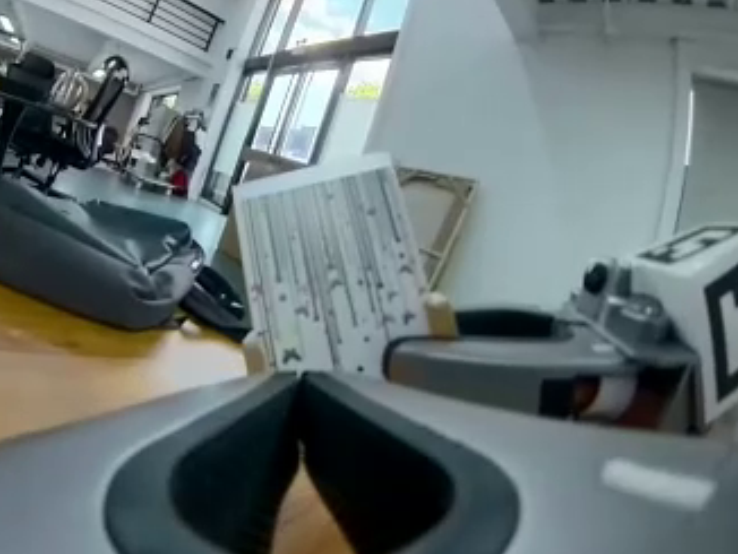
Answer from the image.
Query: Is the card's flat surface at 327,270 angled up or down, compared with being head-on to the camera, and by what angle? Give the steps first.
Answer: Normal (right, down, forward): [0.08, -0.09, -0.99]
Result: 6 degrees up
